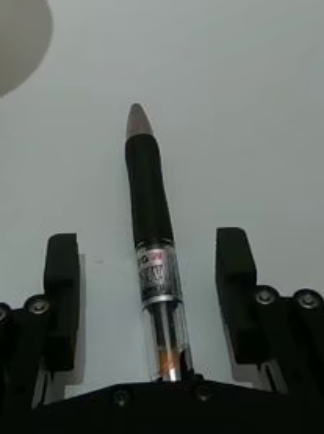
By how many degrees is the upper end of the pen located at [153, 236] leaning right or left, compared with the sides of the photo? Left by 8 deg
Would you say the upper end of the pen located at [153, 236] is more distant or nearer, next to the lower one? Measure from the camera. More distant
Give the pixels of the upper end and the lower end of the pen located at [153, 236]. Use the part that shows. [135, 104] and [173, 381]
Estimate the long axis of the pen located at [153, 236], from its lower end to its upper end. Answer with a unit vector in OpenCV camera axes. (-0.13, -0.89, 0.45)
